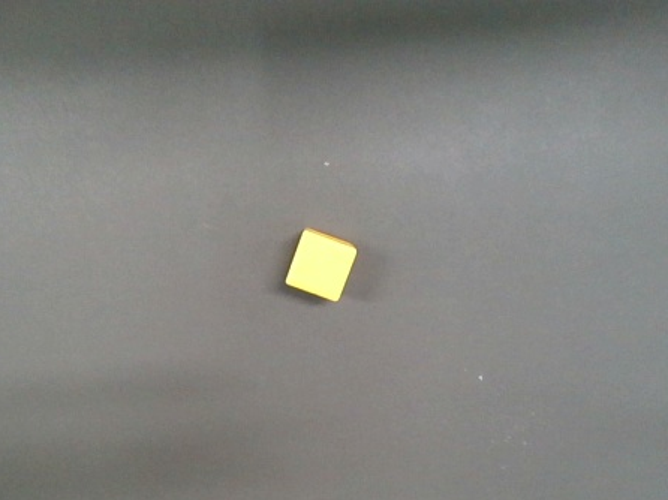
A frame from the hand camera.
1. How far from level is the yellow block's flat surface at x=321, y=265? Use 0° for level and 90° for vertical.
2°.
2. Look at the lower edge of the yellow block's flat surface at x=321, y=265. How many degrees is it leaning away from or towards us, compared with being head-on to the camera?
Away from us by 6°.
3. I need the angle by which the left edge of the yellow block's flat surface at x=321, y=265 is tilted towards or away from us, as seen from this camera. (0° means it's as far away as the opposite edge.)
Towards us by 3°.
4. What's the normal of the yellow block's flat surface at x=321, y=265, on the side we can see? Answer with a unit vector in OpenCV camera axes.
(0.07, 0.07, -1.00)
